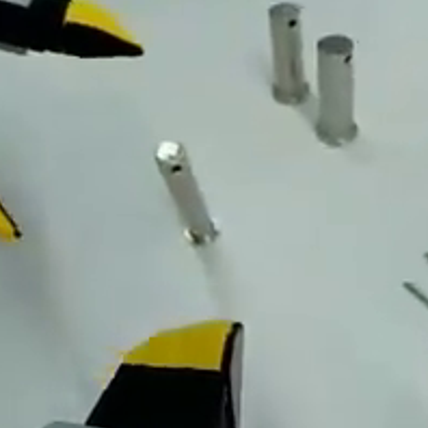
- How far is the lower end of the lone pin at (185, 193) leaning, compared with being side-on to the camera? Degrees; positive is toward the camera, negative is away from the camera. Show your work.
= Ends: lower (207, 244); upper (164, 140)
Axis, upper to lower (right, down, forward): x=0.20, y=0.56, z=0.80
Result: -51
